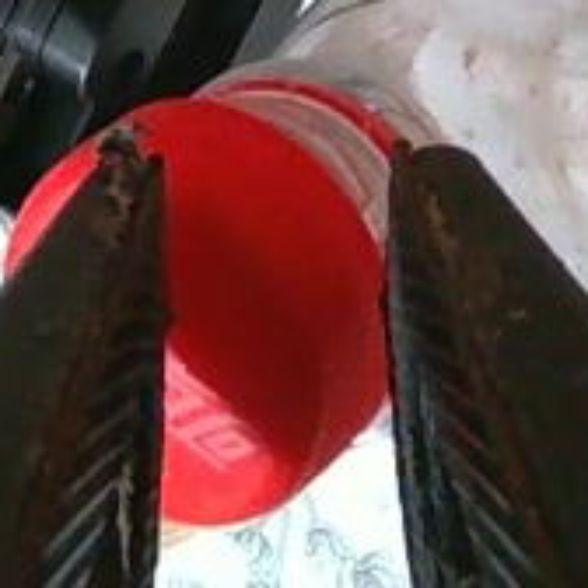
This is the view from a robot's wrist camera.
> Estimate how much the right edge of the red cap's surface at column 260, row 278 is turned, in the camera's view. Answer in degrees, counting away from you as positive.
2
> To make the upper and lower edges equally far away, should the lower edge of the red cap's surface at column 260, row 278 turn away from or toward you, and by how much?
turn it 2 degrees away from me
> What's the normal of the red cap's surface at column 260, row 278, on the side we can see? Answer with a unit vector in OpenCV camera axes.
[0.05, -0.03, -1.00]
